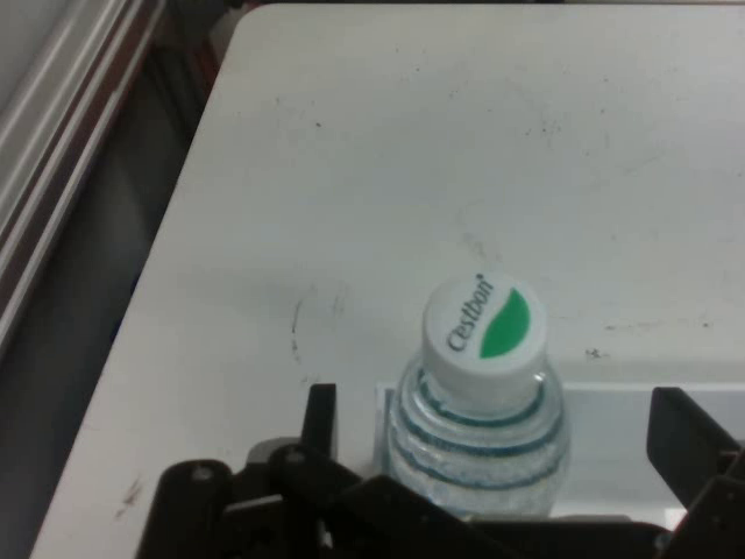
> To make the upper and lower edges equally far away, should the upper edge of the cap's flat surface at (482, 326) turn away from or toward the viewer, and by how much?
Turn it 25° toward the viewer.
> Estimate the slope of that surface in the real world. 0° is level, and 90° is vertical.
6°.
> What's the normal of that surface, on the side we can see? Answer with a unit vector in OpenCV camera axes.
[-0.10, -0.48, -0.87]
